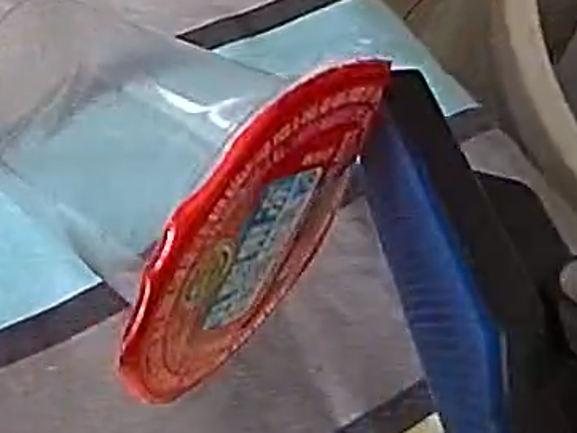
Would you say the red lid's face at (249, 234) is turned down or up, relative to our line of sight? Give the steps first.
Normal (right, down, forward): [0.76, 0.54, -0.37]
Result: Down.
